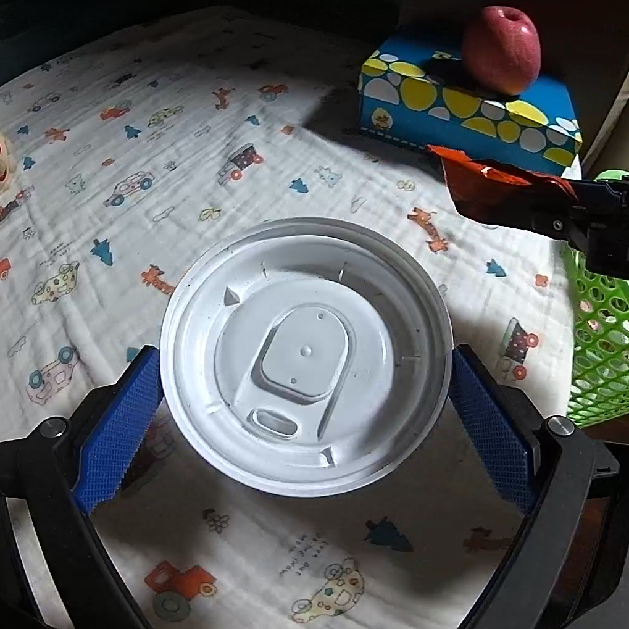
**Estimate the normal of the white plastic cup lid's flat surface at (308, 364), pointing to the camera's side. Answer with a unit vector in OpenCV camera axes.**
[0.05, -0.34, -0.94]

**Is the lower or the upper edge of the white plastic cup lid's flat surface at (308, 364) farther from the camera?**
upper

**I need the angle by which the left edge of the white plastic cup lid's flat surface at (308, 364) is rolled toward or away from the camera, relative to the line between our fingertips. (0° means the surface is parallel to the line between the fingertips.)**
1° toward

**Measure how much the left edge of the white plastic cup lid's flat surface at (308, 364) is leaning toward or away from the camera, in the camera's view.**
2° toward

